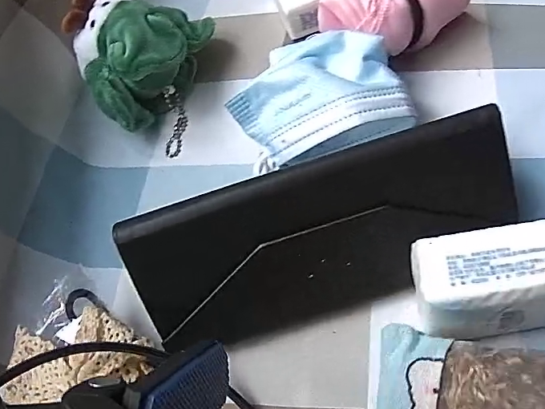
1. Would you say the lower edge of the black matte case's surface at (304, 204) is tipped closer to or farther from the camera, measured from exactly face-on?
Farther
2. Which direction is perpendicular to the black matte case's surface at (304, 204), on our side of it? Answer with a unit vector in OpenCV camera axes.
x=0.03, y=0.29, z=-0.96
